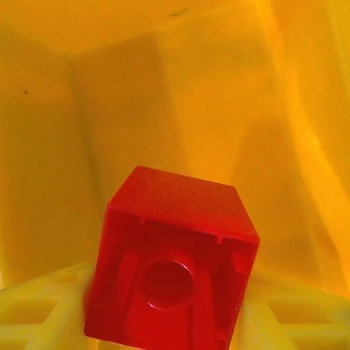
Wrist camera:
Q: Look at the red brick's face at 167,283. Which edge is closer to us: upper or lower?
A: The upper edge.
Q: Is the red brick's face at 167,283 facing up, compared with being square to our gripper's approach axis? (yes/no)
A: Yes.
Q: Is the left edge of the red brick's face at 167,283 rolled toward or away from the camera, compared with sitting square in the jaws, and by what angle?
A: 5 degrees away from the camera.
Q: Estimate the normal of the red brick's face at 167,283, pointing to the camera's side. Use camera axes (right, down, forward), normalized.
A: x=-0.07, y=0.20, z=-0.98
